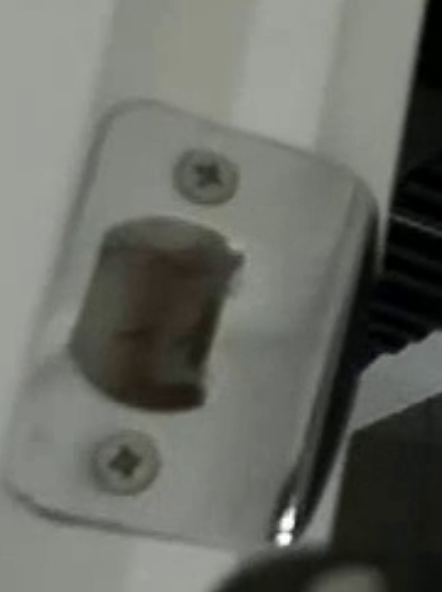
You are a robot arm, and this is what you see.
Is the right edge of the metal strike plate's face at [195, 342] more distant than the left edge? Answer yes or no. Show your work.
Normal (right, down, forward): x=0.36, y=-0.21, z=-0.91
Result: Yes.

